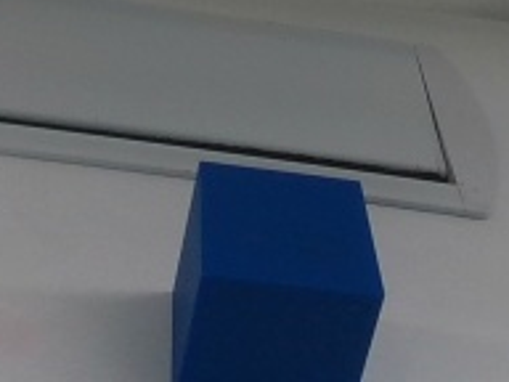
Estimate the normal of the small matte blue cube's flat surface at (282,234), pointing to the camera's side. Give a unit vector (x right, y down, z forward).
[0.21, -0.81, -0.56]
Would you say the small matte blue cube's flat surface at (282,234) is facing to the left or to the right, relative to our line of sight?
right
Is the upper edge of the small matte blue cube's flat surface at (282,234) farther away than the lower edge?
yep
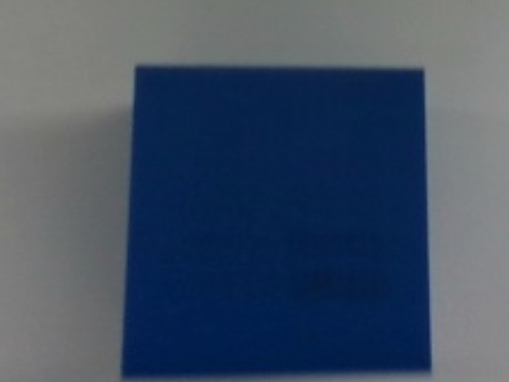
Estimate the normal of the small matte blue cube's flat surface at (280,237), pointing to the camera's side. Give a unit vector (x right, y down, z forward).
[-0.01, -0.06, -1.00]
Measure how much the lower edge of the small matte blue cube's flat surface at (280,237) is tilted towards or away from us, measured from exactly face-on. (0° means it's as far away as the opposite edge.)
towards by 1°
